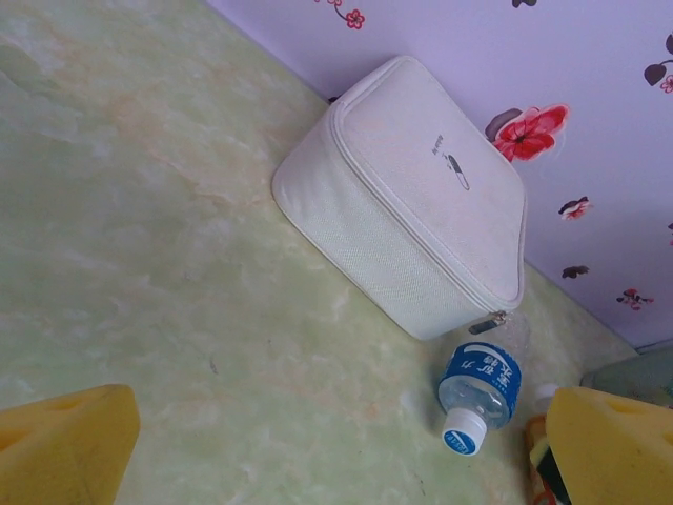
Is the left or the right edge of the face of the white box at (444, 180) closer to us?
left
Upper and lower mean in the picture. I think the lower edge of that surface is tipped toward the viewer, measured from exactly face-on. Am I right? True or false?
true
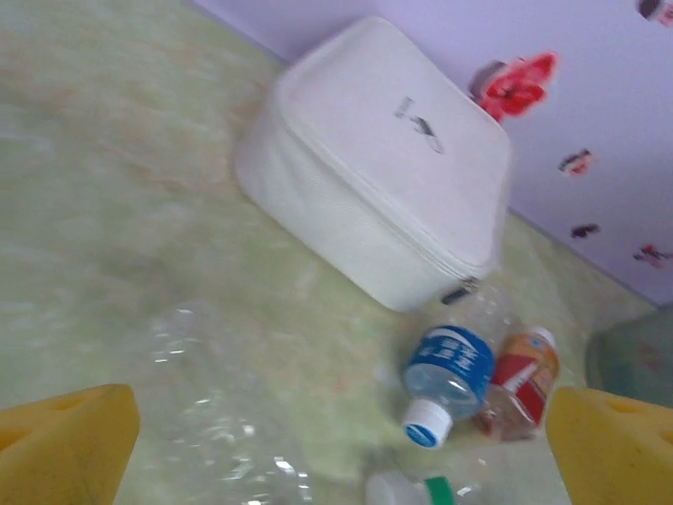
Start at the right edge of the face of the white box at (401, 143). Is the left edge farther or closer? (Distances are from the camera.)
closer
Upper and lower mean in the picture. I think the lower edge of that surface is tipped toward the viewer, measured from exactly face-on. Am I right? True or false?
true
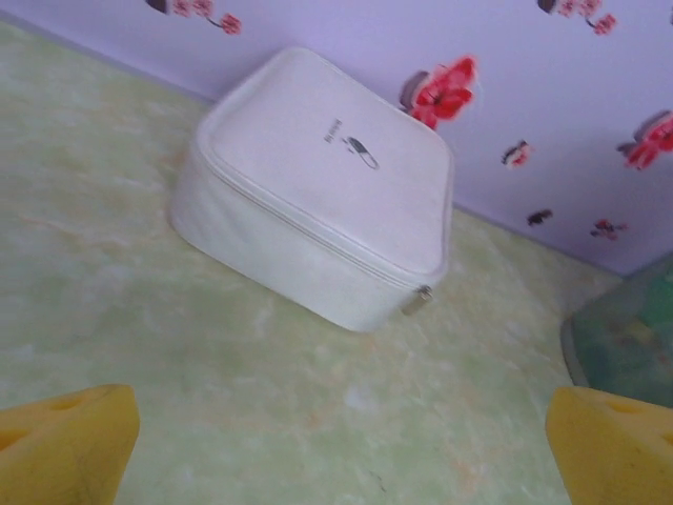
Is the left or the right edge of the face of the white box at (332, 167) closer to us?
left
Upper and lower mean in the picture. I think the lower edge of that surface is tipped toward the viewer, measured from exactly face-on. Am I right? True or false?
true
